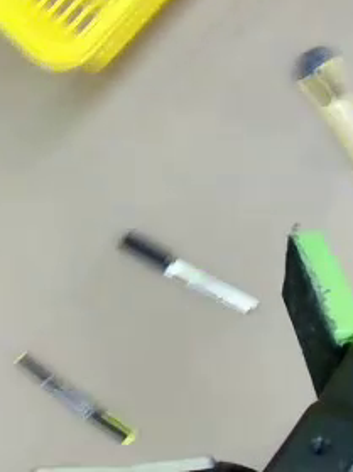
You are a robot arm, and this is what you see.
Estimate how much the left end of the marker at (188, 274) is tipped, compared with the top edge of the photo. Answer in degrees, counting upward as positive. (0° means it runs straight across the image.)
29
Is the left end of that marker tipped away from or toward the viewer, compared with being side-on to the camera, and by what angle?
toward by 5°
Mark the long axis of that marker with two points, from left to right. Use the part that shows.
(123, 238) and (255, 309)
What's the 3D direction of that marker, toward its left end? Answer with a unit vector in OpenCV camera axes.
[-0.87, -0.49, -0.03]
